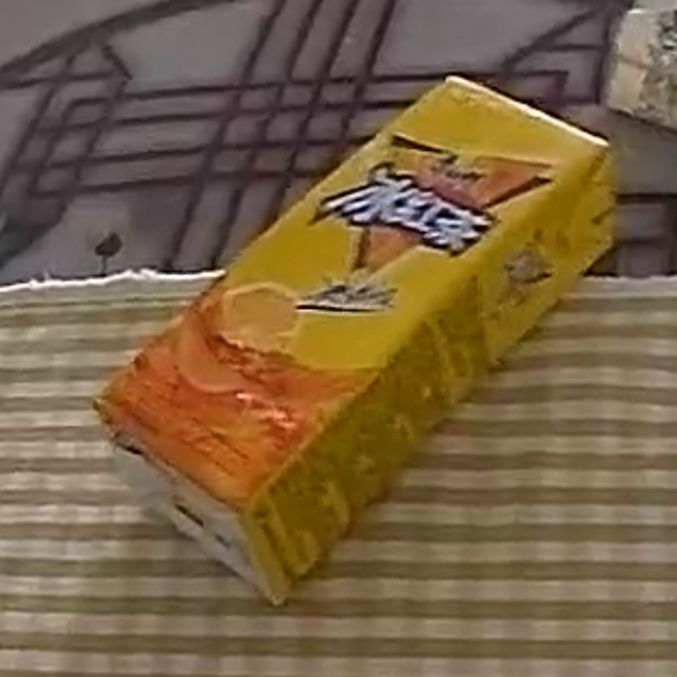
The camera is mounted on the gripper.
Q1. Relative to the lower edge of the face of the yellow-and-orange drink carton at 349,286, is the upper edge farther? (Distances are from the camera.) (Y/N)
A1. Y

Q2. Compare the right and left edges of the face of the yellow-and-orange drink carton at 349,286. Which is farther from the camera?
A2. Left

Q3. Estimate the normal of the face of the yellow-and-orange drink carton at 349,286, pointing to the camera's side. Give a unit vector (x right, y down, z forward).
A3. [-0.22, -0.66, -0.72]

